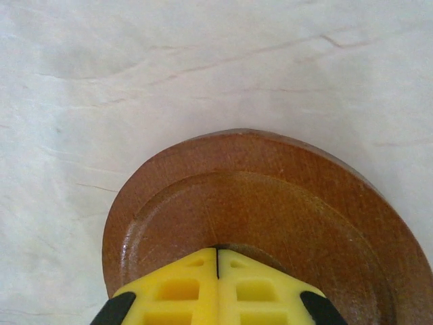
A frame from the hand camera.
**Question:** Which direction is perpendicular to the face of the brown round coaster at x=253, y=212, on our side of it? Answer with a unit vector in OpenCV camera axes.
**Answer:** (-0.29, 0.29, -0.91)

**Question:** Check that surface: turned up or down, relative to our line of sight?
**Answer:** Down.

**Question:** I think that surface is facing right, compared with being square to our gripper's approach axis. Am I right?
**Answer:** No.

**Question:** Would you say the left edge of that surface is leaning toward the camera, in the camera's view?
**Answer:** No.

